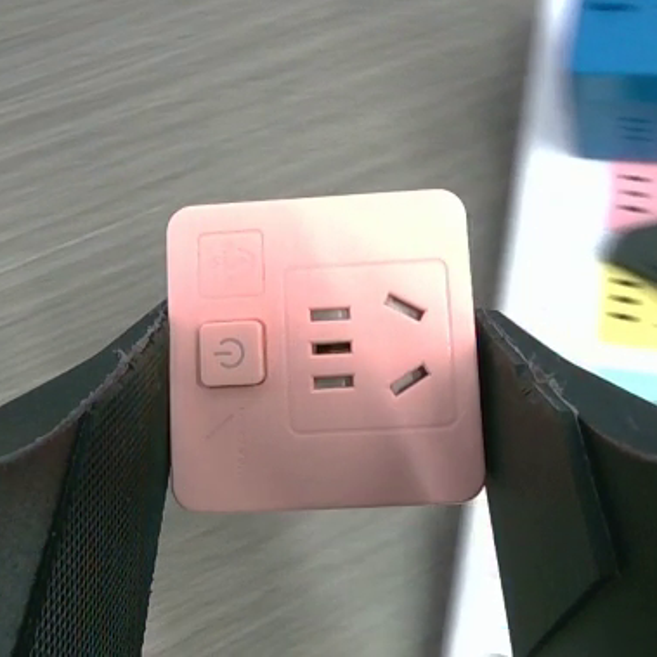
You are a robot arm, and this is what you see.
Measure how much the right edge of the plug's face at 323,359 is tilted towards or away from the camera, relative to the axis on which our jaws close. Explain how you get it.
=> Normal (right, down, forward): [-0.06, -0.04, -1.00]
Line between the fingertips: [1.00, 0.00, -0.02]
Result: towards the camera by 2 deg
